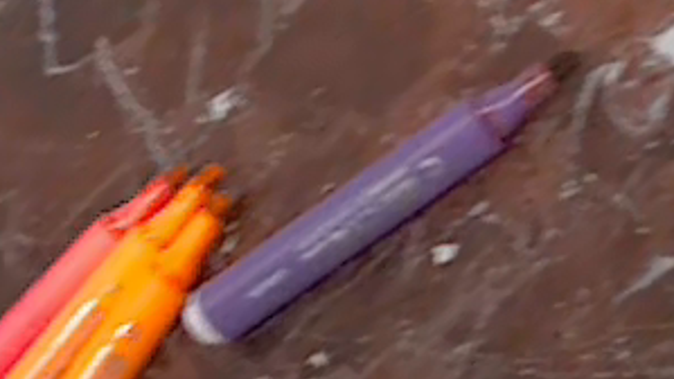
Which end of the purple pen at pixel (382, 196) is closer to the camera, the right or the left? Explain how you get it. Ends: right (567, 63); left (188, 334)
Axis, left to right (right, down, forward): (0.74, -0.50, -0.45)
Result: right
